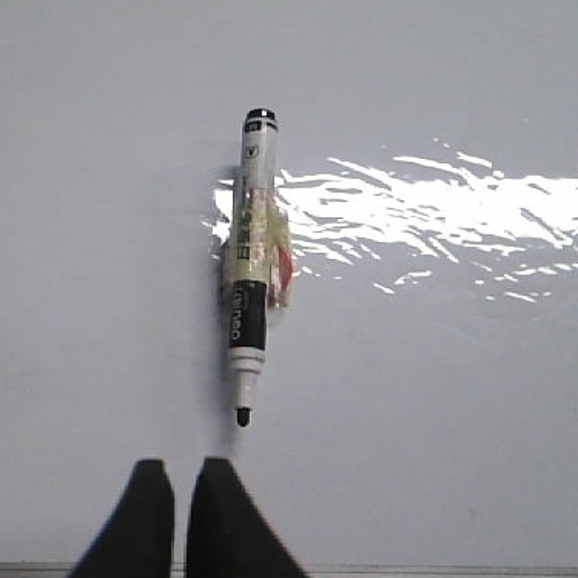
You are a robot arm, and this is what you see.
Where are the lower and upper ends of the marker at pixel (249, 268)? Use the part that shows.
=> (243, 426) and (256, 108)
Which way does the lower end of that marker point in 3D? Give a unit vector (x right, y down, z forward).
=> x=-0.02, y=0.95, z=-0.32
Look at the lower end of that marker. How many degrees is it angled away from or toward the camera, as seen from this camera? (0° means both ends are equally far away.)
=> toward by 21 degrees
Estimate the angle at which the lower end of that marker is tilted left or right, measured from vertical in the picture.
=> left by 2 degrees
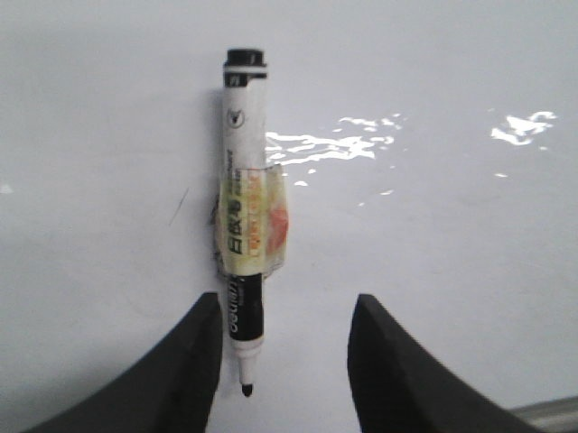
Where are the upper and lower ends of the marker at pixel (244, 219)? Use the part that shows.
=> (241, 48) and (246, 396)
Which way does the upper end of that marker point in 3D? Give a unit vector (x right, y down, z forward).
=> x=0.01, y=-0.95, z=-0.31
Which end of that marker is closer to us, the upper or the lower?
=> upper
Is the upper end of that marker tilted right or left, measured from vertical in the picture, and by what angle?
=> left by 1 degree
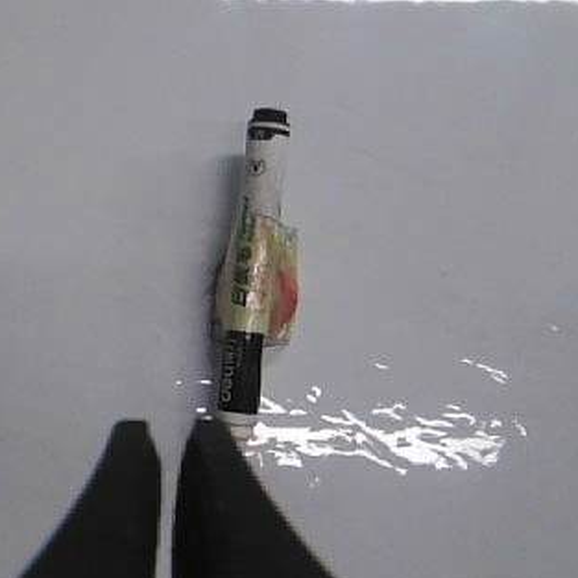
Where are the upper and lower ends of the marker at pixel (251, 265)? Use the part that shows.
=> (267, 108) and (235, 424)
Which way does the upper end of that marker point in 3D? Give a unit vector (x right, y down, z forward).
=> x=0.10, y=-0.99, z=0.04
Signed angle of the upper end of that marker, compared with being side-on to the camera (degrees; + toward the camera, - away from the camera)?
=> -3
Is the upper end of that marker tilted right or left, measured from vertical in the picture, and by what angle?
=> right by 6 degrees
